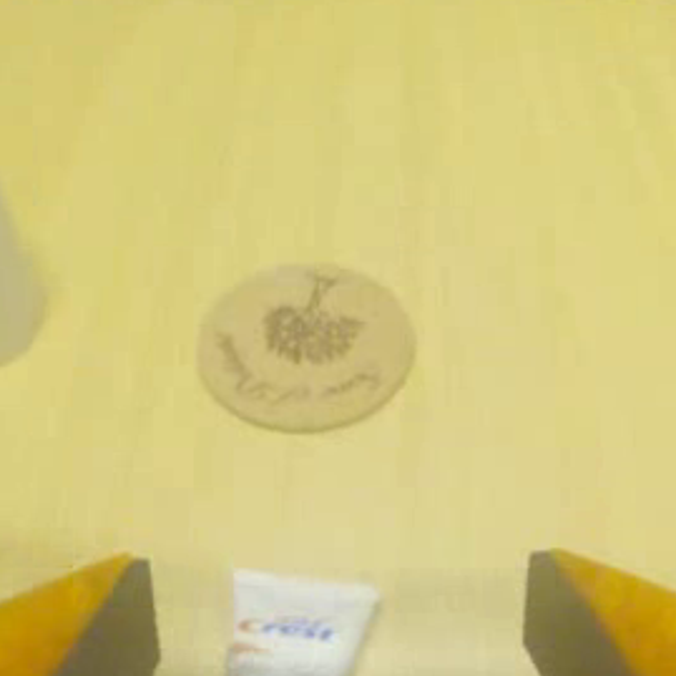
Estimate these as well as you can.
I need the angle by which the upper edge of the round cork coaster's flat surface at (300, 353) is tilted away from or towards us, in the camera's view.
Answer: 35° away from us
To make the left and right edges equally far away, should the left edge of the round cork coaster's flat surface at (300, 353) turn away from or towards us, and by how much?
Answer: turn it 3° towards us
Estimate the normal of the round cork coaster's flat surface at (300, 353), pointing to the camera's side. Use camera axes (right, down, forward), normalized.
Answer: (-0.01, -0.60, -0.80)
